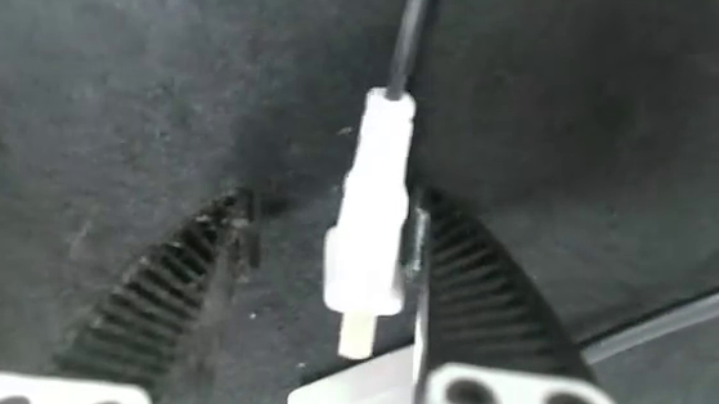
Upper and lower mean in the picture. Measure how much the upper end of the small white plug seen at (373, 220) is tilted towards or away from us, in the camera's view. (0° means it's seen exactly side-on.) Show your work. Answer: Ends: upper (392, 90); lower (352, 358)
Axis, lower to upper (right, down, forward): x=0.15, y=-0.97, z=-0.21
Result: Towards by 15°
